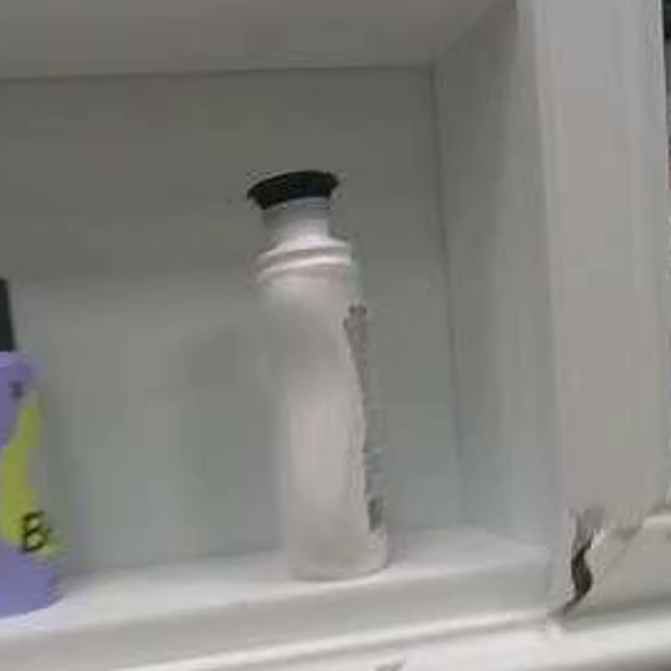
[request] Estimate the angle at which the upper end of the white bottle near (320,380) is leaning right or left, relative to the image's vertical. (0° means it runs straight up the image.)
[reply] 7° left.
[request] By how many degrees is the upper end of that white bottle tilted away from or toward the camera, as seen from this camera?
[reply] 2° away.
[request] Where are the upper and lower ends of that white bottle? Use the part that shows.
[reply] (295,172) and (343,578)
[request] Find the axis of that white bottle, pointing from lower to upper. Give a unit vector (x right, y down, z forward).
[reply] [-0.12, -0.99, 0.08]
